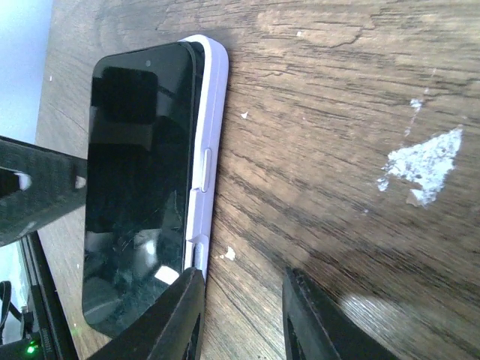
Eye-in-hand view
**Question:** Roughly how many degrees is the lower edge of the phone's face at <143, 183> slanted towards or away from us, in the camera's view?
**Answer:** towards us by 1 degree

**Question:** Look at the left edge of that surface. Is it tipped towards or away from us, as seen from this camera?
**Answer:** away from us

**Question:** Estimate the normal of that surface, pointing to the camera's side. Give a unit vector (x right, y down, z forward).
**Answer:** x=-0.62, y=-0.02, z=-0.78

